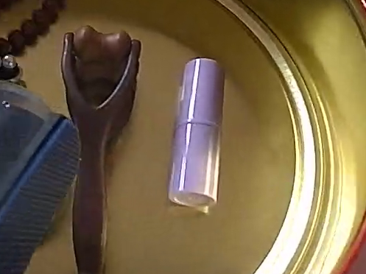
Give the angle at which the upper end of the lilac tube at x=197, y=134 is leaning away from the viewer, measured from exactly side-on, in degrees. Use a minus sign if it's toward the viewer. 21
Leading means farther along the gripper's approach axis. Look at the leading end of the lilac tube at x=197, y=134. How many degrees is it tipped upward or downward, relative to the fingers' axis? 37° up
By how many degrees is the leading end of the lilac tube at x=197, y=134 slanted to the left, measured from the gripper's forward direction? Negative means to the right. -4
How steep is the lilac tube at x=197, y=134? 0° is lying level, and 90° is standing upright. 5°
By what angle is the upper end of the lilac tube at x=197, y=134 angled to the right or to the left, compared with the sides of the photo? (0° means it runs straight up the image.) 6° right
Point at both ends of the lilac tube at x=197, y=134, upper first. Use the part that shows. x=206, y=58 and x=189, y=210
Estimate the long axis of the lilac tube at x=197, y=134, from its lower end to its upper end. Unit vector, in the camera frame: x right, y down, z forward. (0.12, -0.93, 0.33)
